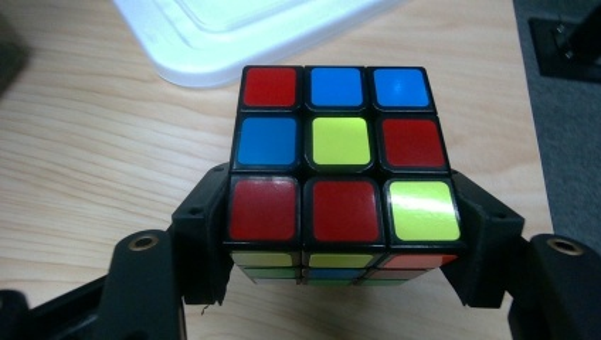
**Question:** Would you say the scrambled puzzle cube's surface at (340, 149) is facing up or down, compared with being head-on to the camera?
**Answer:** up

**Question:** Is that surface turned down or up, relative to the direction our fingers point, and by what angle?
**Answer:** 44° up

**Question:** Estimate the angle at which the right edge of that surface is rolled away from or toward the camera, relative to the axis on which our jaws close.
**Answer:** 0°

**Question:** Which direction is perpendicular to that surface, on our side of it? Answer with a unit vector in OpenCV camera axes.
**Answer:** x=0.00, y=-0.44, z=-0.90

